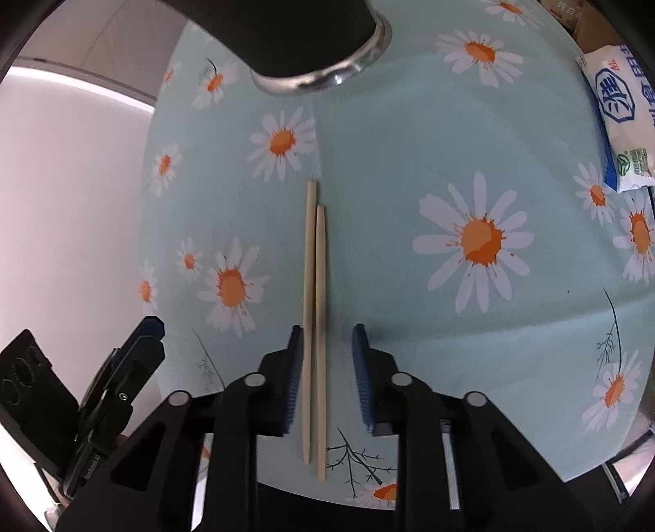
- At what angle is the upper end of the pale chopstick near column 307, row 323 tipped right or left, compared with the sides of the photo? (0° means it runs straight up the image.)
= 1 degree right
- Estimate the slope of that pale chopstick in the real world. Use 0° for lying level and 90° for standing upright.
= 1 degree
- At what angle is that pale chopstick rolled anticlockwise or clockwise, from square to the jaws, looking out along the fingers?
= 2 degrees clockwise
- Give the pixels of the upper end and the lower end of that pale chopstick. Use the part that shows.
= column 312, row 181 and column 306, row 464
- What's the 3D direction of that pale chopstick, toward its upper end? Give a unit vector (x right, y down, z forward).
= (0.03, -1.00, -0.01)
